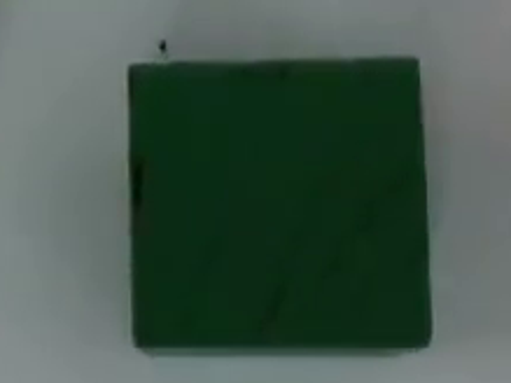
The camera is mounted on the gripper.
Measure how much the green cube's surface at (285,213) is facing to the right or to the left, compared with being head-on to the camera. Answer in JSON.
{"direction": "right", "degrees": 4}

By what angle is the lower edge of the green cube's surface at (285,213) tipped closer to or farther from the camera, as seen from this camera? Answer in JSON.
{"direction": "closer", "degrees": 8}

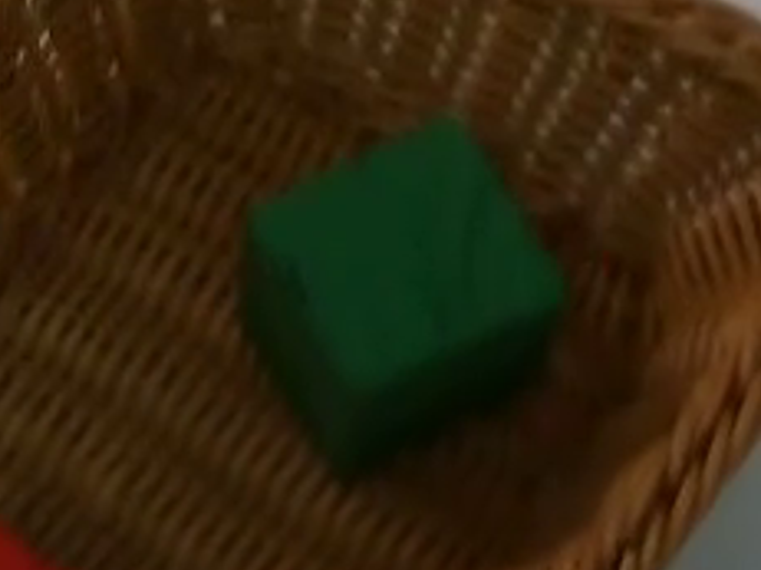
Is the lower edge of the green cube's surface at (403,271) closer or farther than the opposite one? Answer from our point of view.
Closer

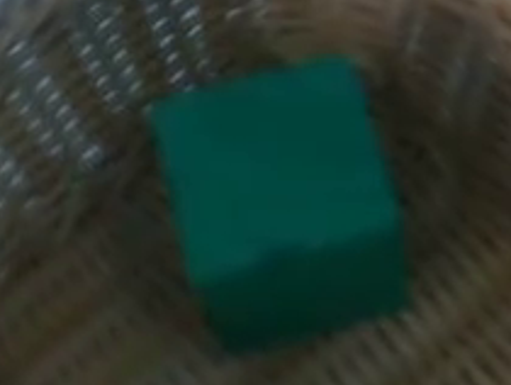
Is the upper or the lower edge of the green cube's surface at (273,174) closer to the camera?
Lower

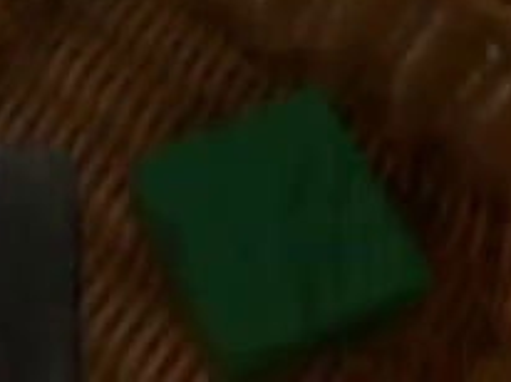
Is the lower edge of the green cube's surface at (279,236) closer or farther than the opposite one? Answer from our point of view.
Closer

